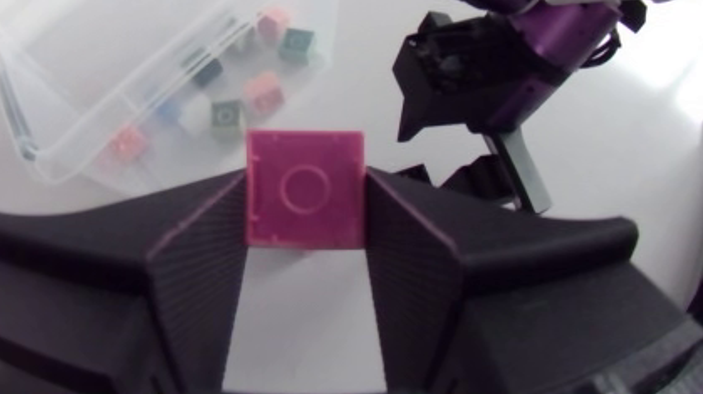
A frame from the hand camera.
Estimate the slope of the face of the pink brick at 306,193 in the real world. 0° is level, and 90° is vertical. 24°
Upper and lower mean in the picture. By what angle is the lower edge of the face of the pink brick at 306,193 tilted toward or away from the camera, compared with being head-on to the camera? 5° away from the camera
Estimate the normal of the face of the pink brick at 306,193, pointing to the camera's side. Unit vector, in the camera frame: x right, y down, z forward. [0.11, 0.09, -0.99]
